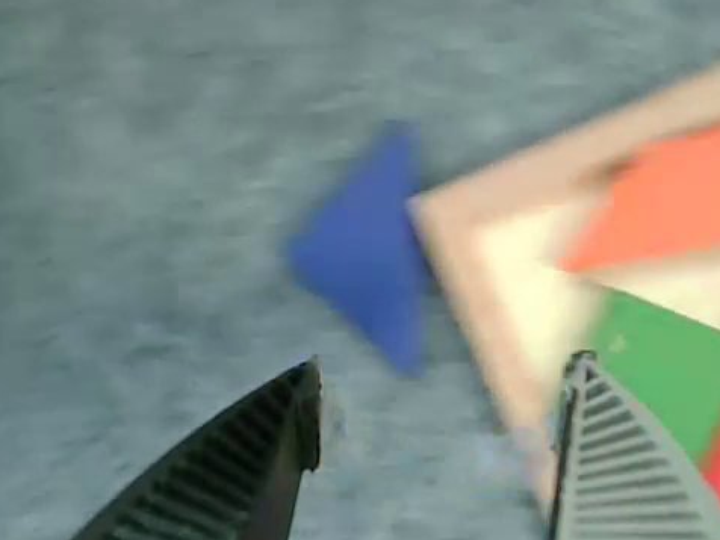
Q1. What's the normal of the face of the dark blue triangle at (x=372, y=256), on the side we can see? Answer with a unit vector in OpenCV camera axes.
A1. (-0.10, 0.10, -0.99)

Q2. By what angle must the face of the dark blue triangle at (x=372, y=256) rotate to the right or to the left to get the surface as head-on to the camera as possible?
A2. turn it right by 5°

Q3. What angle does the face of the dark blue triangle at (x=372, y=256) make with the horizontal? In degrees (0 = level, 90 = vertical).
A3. 1°

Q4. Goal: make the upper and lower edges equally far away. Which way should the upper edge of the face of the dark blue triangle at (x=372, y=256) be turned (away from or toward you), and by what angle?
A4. turn it away from me by 5°

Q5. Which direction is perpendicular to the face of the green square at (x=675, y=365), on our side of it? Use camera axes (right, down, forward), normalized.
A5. (-0.20, 0.11, -0.97)

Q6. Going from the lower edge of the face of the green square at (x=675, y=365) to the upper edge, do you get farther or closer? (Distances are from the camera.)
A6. closer

